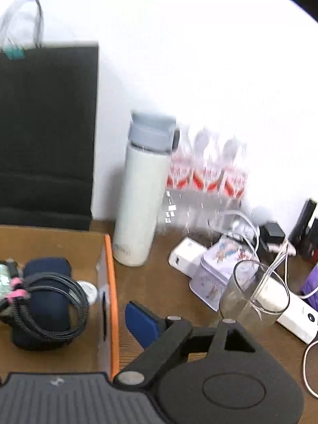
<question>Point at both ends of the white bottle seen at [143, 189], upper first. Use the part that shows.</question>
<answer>[155, 113] and [126, 265]</answer>
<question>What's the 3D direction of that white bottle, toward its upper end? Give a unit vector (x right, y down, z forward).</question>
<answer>x=0.23, y=-0.86, z=-0.45</answer>
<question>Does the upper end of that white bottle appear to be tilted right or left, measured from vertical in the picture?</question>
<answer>right</answer>
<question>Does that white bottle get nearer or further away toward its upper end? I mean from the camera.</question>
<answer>nearer</answer>
